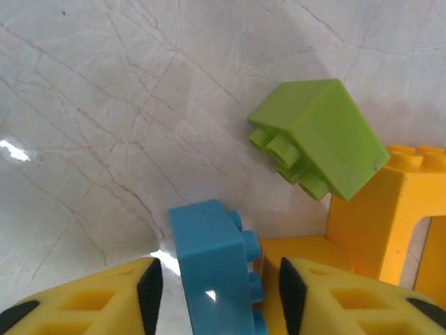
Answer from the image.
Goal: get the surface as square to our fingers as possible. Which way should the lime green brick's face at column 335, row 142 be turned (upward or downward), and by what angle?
turn it downward by 12°
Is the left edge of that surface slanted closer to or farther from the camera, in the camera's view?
closer to the camera
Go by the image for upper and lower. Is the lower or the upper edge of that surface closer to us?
the upper edge
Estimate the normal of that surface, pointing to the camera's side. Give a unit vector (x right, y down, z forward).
(0.25, 0.24, -0.94)
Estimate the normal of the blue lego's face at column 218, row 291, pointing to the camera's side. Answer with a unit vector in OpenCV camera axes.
(0.24, 0.26, -0.93)
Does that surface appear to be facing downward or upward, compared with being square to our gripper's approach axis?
upward
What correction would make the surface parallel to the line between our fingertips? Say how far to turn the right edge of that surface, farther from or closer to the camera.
turn it closer to the camera by 13°
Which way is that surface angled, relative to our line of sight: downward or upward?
downward
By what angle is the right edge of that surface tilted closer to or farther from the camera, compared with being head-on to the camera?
farther from the camera by 17°
